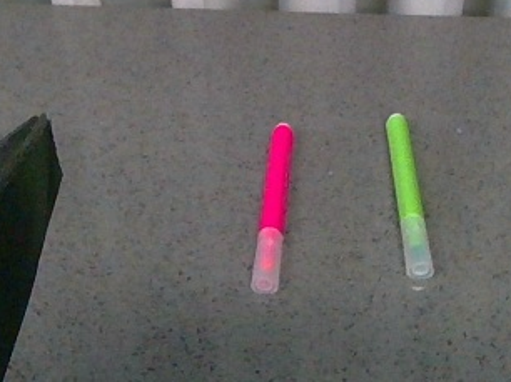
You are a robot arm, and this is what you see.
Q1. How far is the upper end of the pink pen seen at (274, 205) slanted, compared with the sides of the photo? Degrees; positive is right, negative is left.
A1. 7

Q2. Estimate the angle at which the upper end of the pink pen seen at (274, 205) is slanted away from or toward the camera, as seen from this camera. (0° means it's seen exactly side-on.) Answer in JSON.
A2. {"direction": "away", "degrees": 41}

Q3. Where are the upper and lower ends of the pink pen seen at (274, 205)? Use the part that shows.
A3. (284, 123) and (263, 293)

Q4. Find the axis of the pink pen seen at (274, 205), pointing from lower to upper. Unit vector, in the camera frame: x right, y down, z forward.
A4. [0.12, -0.74, 0.66]

